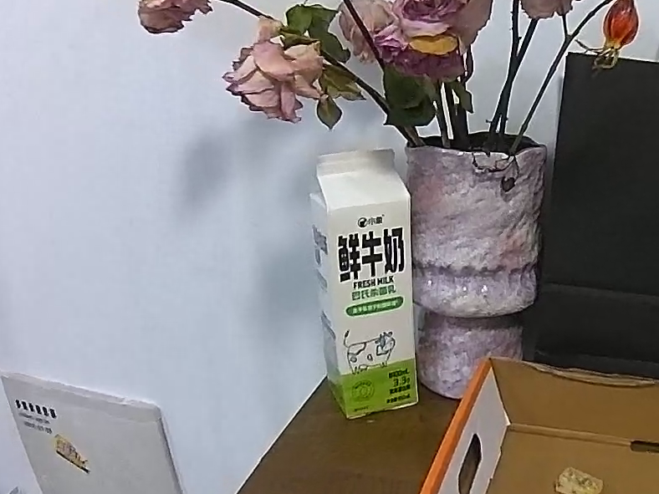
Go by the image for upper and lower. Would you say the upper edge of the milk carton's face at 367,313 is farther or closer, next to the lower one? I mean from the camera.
Closer.
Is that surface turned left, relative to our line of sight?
Nope.
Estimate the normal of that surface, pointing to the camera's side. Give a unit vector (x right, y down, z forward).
x=0.22, y=0.26, z=-0.94
